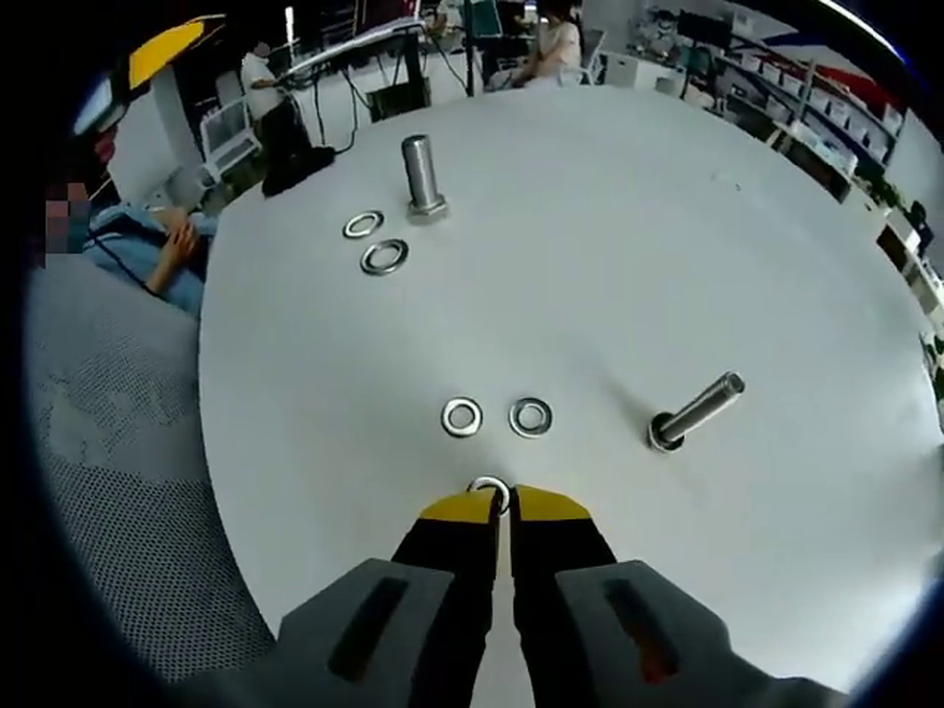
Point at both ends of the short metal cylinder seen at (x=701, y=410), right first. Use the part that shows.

(x=741, y=378) and (x=658, y=439)

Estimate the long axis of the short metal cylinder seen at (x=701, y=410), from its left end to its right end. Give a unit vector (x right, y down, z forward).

(-0.08, -0.51, -0.86)

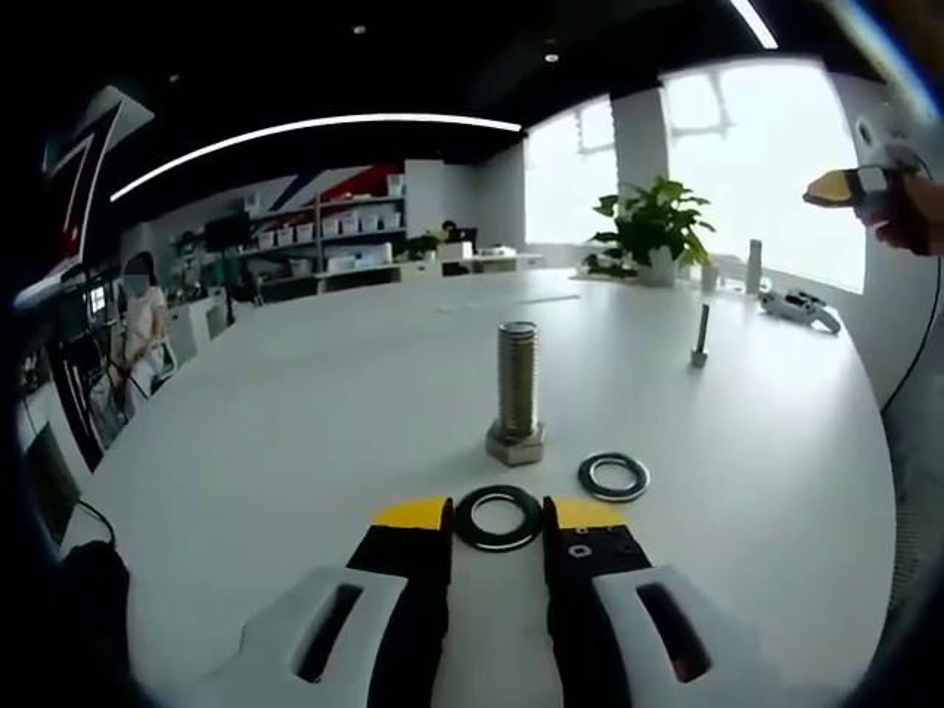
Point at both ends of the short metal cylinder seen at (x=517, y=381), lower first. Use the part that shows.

(x=518, y=440) and (x=516, y=322)

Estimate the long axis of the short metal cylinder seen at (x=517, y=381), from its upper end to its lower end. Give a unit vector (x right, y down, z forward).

(0.06, 0.95, 0.31)

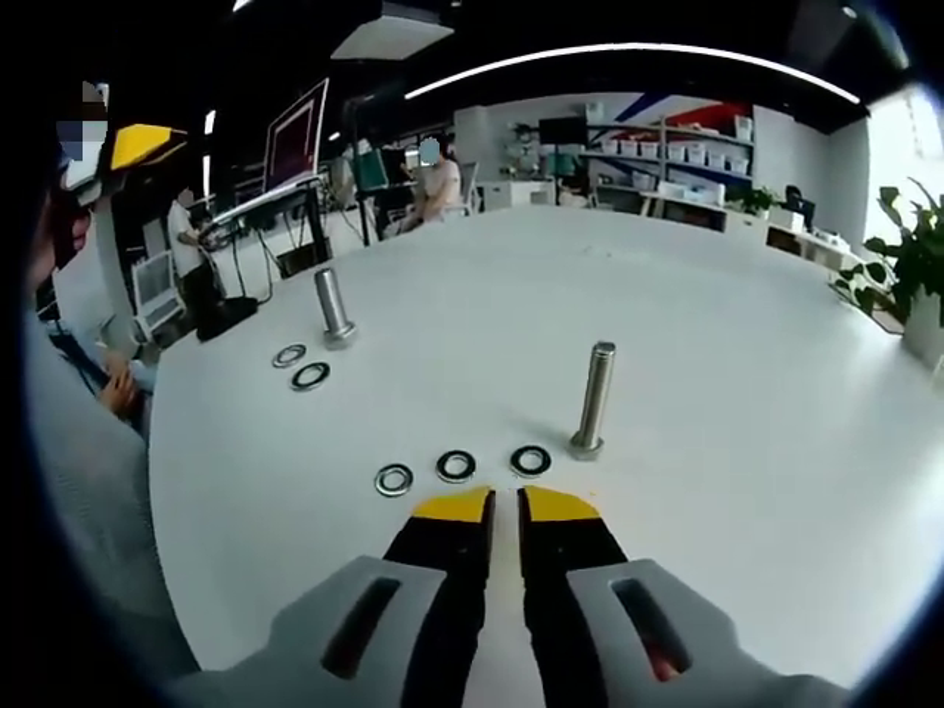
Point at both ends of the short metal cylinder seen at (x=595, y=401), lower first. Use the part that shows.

(x=582, y=459) and (x=605, y=341)

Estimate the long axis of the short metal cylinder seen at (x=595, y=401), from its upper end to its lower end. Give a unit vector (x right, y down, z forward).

(0.09, 0.84, 0.54)

